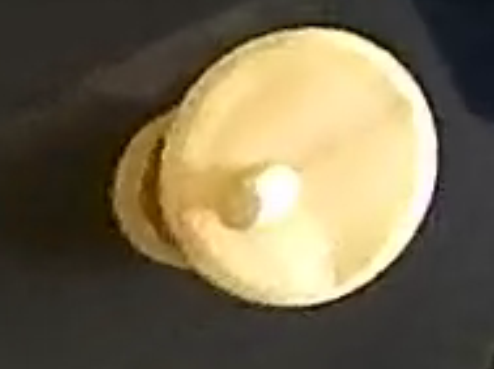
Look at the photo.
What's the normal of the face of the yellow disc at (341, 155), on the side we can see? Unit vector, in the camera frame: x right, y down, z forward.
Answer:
[0.34, -0.02, -0.94]
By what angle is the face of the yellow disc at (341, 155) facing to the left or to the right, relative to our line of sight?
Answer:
Right by 23 deg.
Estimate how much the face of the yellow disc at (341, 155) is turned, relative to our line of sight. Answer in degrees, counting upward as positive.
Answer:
2
